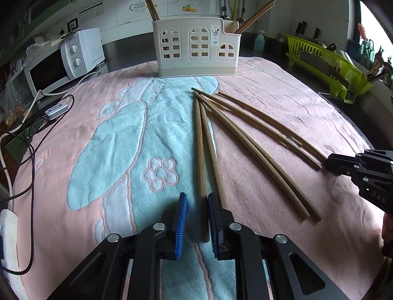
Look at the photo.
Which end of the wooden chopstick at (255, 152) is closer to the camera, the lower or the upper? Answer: Lower.
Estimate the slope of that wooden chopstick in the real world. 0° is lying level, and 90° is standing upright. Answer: 1 degree.
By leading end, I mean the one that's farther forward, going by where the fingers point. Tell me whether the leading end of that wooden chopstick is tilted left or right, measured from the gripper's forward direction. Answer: Left.
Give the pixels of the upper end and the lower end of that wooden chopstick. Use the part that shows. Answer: (195, 92) and (307, 218)
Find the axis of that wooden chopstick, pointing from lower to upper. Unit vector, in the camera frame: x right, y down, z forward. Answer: x=-0.45, y=-0.67, z=0.59
